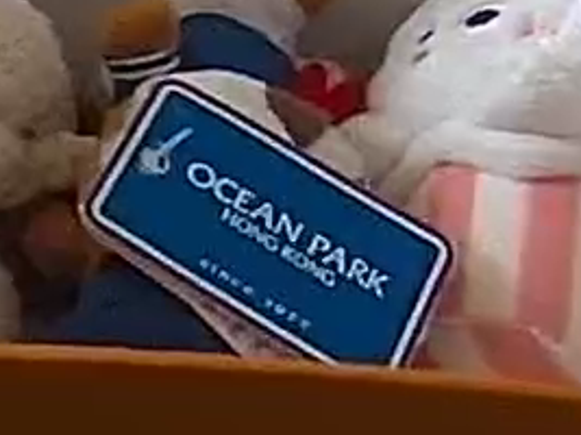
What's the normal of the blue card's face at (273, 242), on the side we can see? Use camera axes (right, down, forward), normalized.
x=0.37, y=-0.48, z=-0.80
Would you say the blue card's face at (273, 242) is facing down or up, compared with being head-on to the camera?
Up
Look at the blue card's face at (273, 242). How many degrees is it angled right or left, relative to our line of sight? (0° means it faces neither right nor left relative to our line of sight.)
Right by 24 degrees
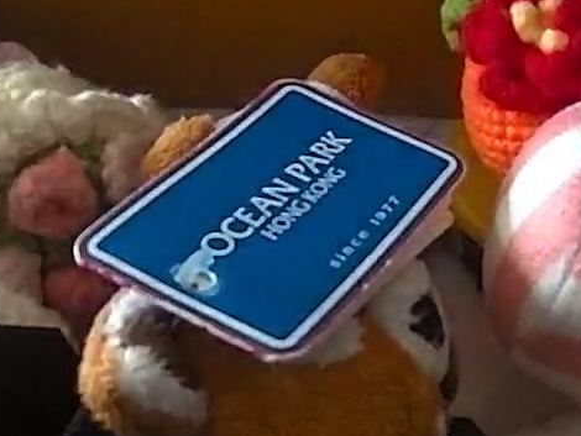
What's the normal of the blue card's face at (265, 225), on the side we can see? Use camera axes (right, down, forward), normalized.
x=0.07, y=-0.78, z=-0.62
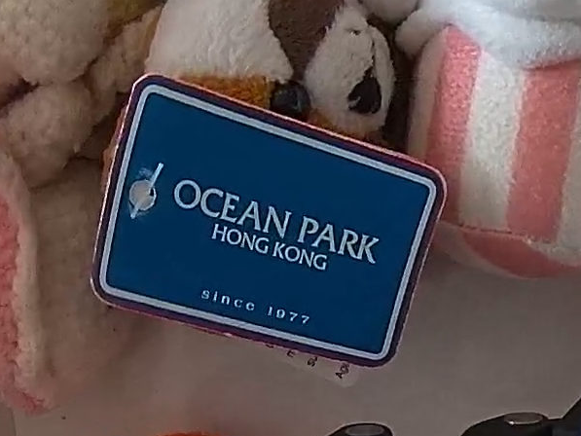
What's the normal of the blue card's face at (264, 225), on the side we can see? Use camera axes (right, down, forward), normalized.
x=0.03, y=0.23, z=-0.97
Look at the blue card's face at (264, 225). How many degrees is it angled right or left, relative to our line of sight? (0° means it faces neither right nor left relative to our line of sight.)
0 degrees
